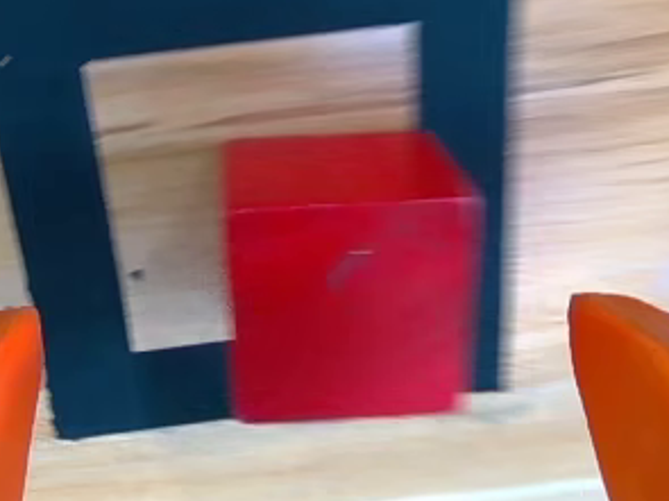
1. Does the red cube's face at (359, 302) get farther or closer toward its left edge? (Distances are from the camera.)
closer
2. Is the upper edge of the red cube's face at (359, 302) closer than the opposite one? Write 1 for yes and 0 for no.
1
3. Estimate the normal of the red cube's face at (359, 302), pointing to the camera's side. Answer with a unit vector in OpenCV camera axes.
(0.12, 0.38, -0.92)
